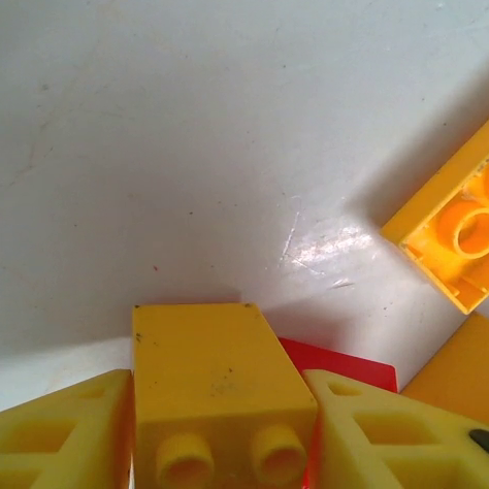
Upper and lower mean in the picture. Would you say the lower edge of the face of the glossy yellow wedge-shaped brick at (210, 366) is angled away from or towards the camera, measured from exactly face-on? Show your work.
Normal (right, down, forward): [0.06, -0.94, -0.33]
Result: Towards.
